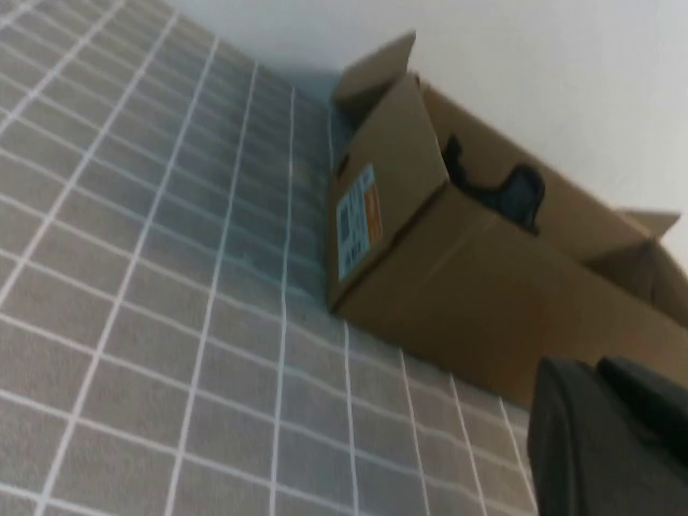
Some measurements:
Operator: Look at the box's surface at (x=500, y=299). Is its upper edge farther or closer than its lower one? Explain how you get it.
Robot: Normal (right, down, forward): [0.01, 0.61, -0.79]
Result: closer
